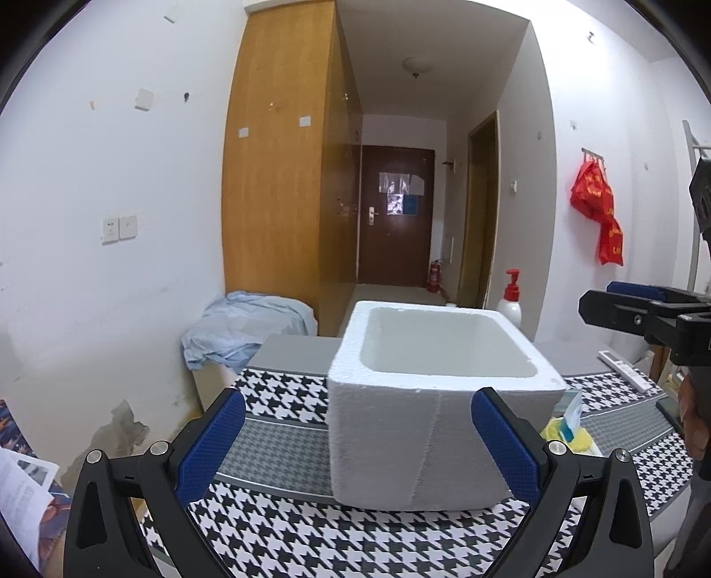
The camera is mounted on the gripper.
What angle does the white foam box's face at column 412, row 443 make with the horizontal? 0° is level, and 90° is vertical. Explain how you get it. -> Normal (right, down, forward): (-0.12, 0.25, -0.96)
Up: (0.02, -0.97, -0.26)
Result: 90 degrees
